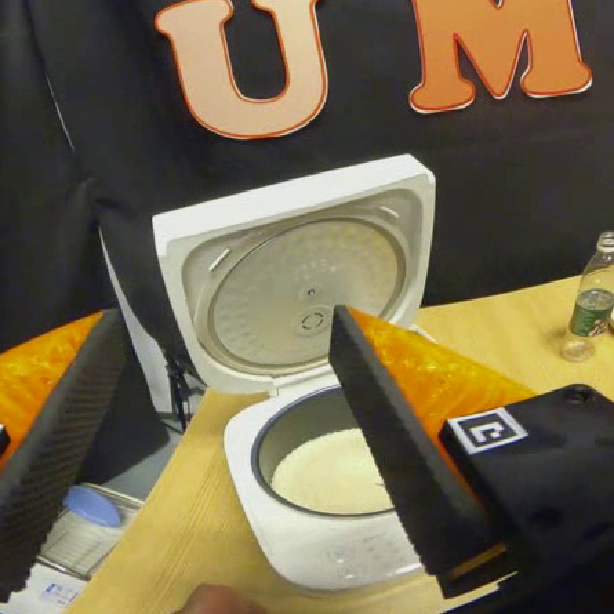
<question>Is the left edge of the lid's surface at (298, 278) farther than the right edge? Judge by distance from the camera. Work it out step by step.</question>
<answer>Normal (right, down, forward): [0.32, 0.67, -0.67]
Result: no</answer>
